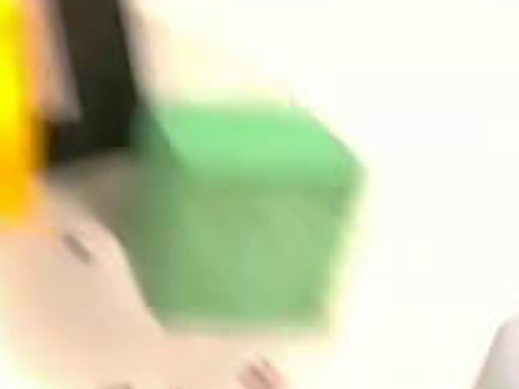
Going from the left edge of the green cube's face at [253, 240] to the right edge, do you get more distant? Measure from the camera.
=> Yes.
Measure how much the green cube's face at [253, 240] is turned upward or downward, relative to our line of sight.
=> Down by 28 degrees.
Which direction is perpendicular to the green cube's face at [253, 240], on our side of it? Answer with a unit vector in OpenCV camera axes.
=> x=0.26, y=0.42, z=-0.87
